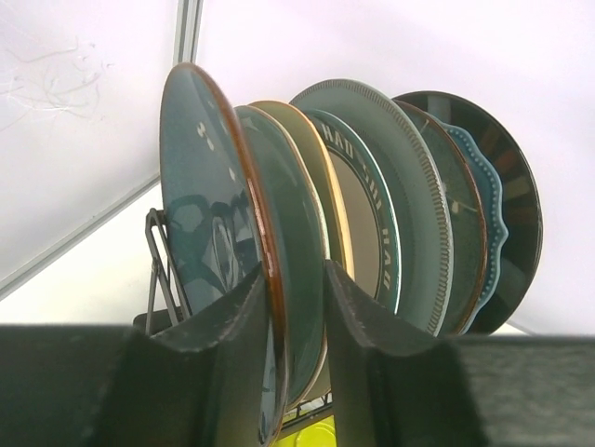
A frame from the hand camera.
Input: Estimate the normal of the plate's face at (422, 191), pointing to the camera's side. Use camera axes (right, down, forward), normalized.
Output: x=-0.82, y=0.08, z=-0.56
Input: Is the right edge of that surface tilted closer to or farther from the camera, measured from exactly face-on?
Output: closer to the camera
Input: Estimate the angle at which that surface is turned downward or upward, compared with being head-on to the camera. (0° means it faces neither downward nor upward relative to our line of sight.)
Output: downward by 1 degree
